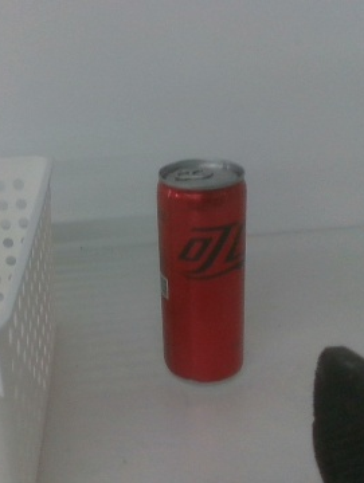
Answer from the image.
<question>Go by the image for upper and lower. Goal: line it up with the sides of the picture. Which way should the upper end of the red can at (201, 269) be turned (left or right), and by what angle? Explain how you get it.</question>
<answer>Ends: upper (198, 159); lower (204, 381)
Result: Turn it 2° right</answer>
